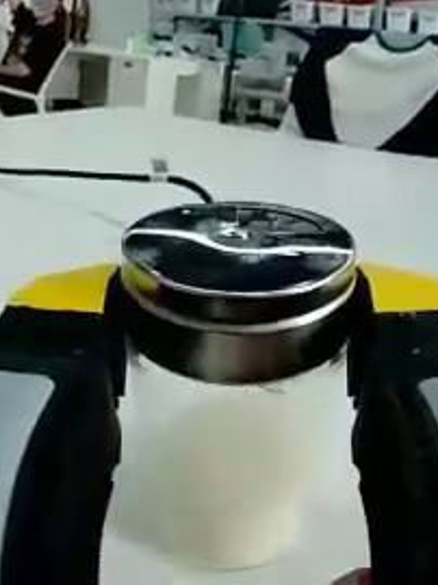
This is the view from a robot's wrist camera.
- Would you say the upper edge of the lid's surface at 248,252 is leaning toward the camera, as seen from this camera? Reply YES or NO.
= NO
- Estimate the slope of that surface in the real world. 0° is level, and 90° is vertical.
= 5°
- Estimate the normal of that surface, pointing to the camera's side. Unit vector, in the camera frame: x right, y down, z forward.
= (0.03, -0.82, -0.57)
